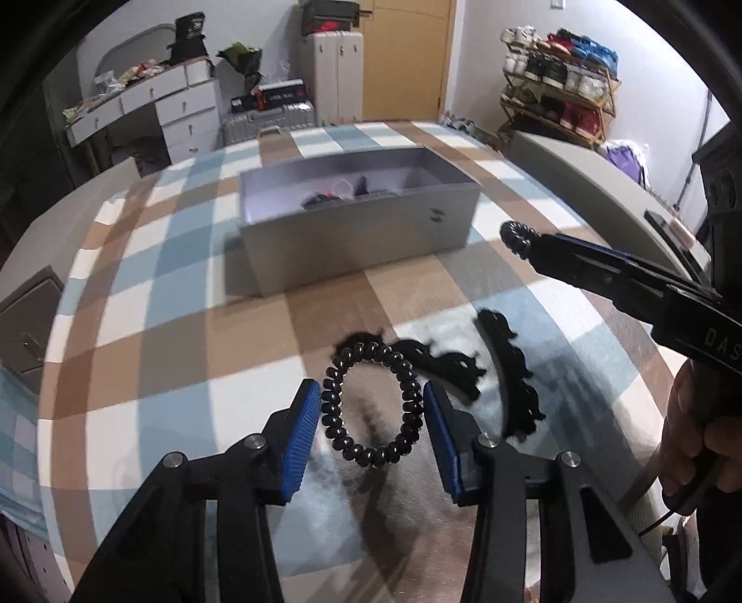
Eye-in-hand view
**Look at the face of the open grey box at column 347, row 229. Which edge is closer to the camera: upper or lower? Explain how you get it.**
Normal (right, down, forward): [0.37, 0.71, -0.59]
Result: Upper

